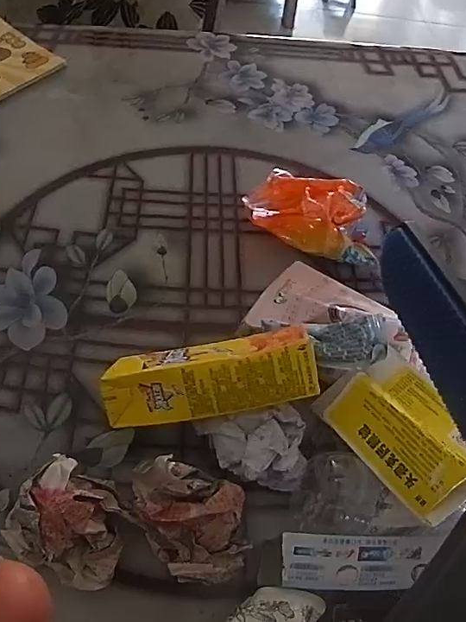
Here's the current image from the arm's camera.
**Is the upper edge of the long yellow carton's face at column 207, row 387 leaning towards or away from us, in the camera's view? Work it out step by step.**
Normal (right, down, forward): x=-0.05, y=0.21, z=-0.98
Result: towards us

